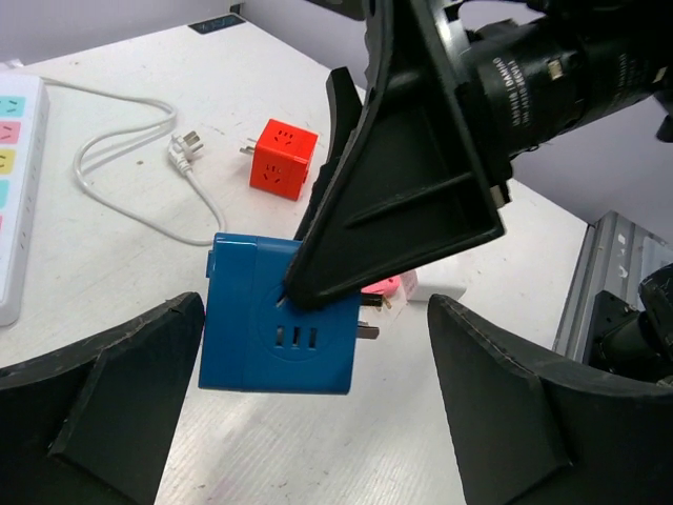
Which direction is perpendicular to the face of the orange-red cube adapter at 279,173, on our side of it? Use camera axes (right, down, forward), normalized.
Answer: x=-0.17, y=0.72, z=-0.68
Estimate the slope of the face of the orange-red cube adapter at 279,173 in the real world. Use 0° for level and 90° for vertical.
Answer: 89 degrees
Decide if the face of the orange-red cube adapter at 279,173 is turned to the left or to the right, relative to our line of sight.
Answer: To the left
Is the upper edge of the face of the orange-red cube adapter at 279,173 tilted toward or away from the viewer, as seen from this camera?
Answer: Toward the viewer
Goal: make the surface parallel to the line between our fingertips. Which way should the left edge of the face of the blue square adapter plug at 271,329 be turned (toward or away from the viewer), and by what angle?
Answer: Turn it away from the viewer by 10 degrees
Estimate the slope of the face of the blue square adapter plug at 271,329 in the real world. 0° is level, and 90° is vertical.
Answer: 37 degrees
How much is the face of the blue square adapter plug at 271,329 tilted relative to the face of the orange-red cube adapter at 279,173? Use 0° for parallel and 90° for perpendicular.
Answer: 52 degrees
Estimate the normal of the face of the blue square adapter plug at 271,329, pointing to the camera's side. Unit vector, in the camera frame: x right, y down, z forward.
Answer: x=0.18, y=-0.03, z=-0.98
